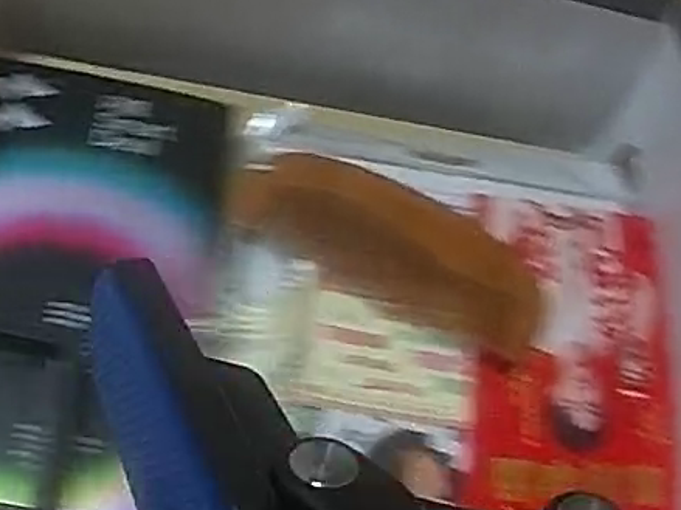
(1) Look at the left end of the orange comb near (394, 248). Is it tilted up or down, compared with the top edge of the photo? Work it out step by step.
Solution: Ends: left (243, 168); right (543, 327)
Result: Up
